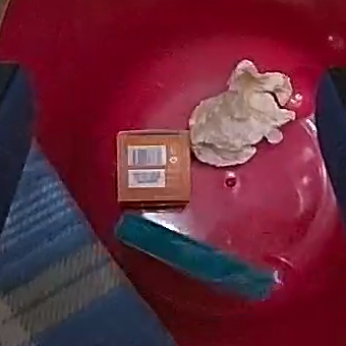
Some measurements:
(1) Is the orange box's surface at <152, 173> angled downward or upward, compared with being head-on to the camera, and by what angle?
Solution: downward by 8 degrees
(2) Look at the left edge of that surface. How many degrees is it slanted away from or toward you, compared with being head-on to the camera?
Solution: toward me by 5 degrees
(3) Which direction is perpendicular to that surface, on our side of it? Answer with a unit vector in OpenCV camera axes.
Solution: (0.13, 0.13, -0.98)
